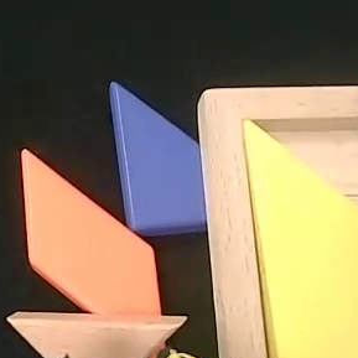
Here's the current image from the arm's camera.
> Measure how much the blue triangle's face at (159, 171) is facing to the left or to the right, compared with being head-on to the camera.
7 degrees to the right.
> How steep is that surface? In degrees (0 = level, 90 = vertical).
1 degree.
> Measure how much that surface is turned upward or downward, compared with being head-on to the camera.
25 degrees upward.
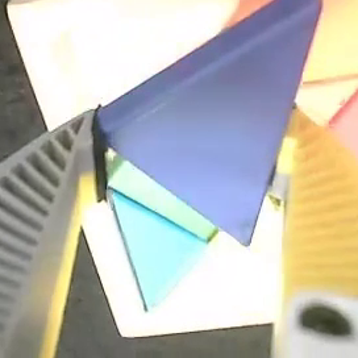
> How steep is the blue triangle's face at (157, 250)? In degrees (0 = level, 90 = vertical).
3 degrees.
